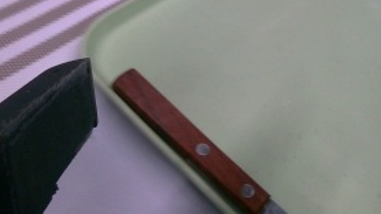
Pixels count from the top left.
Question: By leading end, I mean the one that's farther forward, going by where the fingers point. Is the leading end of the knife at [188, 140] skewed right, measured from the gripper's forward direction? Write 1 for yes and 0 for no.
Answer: 0

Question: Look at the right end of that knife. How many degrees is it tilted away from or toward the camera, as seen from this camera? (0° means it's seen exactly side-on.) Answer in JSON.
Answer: {"direction": "toward", "degrees": 13}

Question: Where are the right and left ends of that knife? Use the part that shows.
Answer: [263, 208] and [119, 76]

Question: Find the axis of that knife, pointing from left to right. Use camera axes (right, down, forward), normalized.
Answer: (0.73, 0.63, -0.26)

